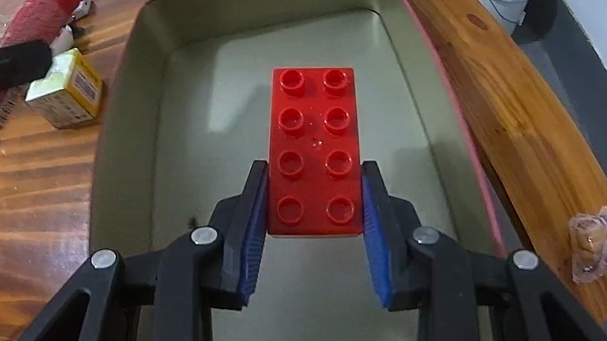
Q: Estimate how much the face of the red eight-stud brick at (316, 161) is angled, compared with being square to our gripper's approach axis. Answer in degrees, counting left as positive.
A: 3
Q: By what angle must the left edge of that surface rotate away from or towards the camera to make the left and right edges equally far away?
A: turn it towards the camera by 2°
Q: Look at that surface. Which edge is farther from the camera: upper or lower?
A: upper
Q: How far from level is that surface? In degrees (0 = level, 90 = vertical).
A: 9°
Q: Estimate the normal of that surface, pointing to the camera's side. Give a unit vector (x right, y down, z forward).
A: [-0.06, -0.26, -0.96]
